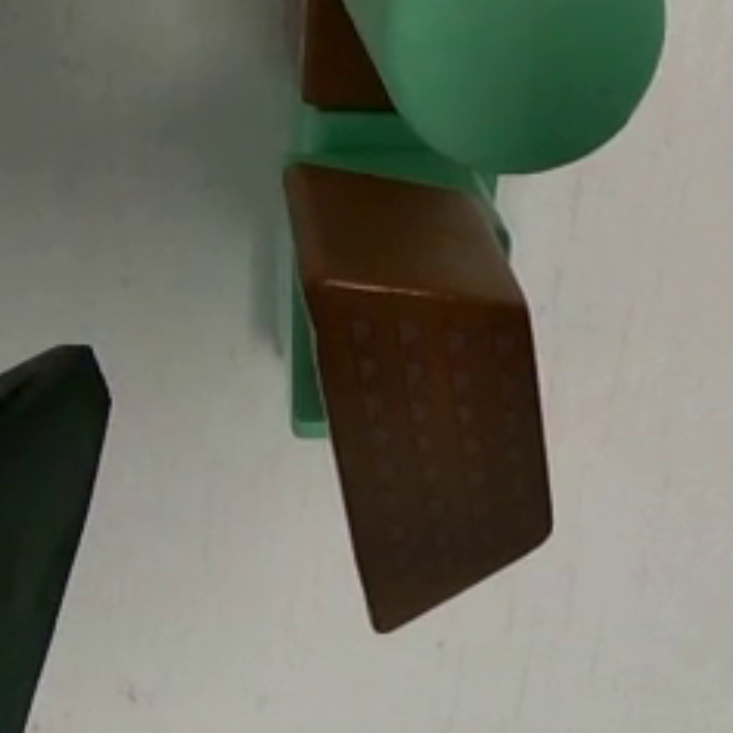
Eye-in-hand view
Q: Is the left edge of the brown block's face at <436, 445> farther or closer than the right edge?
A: Closer
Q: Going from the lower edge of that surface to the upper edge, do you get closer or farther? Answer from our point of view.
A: Closer
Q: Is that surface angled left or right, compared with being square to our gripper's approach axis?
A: Right
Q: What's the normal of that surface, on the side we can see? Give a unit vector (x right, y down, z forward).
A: x=0.17, y=0.49, z=-0.85
